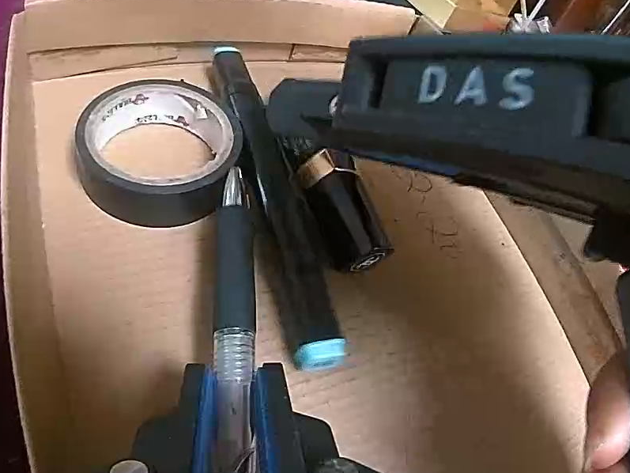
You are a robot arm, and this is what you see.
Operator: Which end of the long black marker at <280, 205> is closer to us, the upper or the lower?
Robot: Lower.
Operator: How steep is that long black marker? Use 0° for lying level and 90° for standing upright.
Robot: 0 degrees.
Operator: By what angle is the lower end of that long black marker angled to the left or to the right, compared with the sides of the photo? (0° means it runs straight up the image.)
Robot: Right by 17 degrees.
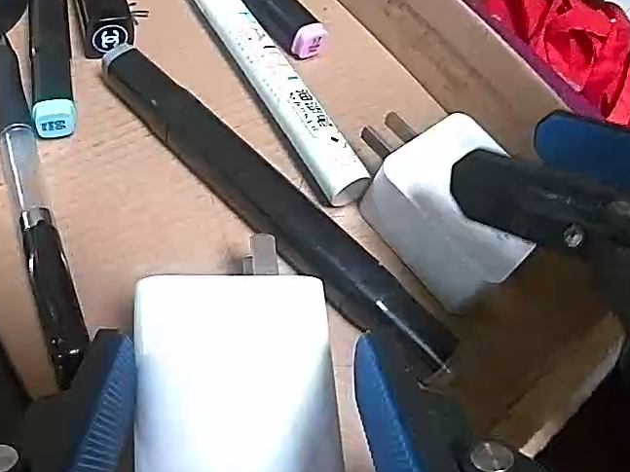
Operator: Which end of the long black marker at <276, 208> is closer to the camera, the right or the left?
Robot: Right.
